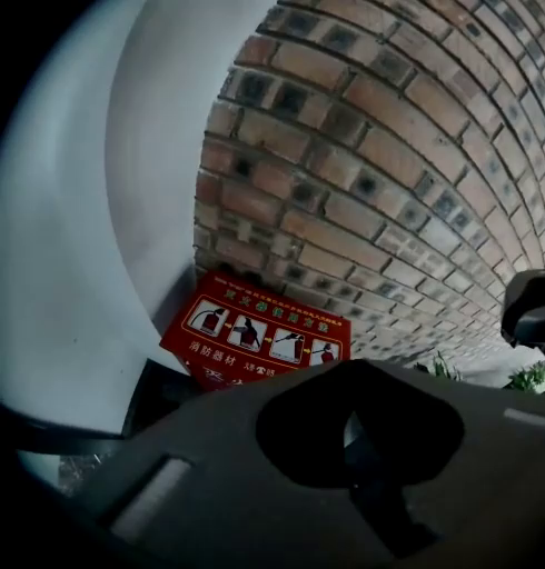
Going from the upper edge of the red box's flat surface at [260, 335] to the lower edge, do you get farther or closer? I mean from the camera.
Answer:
closer
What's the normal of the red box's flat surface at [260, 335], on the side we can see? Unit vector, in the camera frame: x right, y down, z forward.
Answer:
(0.17, -0.59, -0.79)
